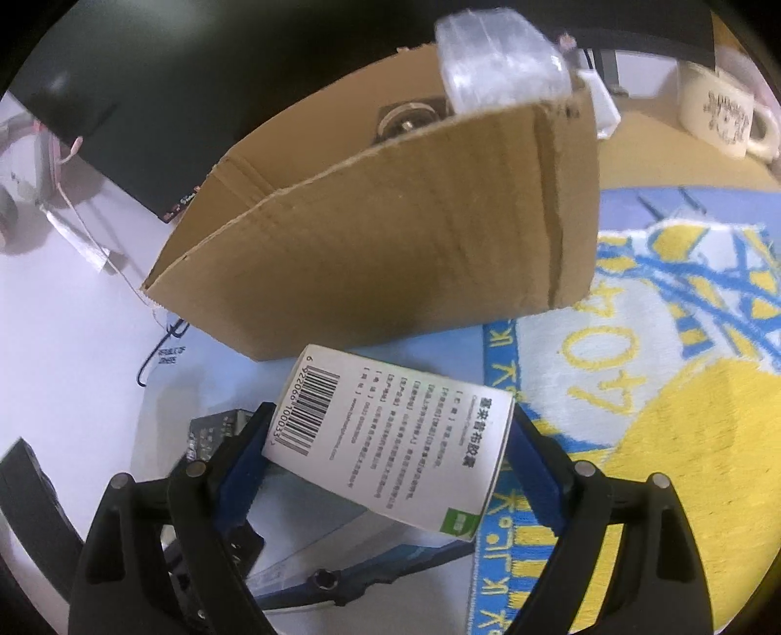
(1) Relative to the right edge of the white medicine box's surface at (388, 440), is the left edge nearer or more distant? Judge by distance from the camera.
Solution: More distant
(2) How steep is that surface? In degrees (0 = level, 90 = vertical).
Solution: 14 deg
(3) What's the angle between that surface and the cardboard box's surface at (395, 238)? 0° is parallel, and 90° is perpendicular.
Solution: 90 deg
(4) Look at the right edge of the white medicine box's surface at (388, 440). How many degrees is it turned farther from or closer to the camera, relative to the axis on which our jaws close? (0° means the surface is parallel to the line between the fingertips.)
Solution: 11 deg closer to the camera
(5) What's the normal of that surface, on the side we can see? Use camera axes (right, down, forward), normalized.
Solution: x=-0.19, y=-0.47, z=-0.86
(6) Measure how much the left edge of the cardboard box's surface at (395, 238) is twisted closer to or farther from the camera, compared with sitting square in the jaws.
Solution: 3 deg farther from the camera
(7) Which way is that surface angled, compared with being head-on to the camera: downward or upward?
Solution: Downward
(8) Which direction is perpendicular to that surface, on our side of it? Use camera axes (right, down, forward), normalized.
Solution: x=-0.05, y=0.88, z=-0.48
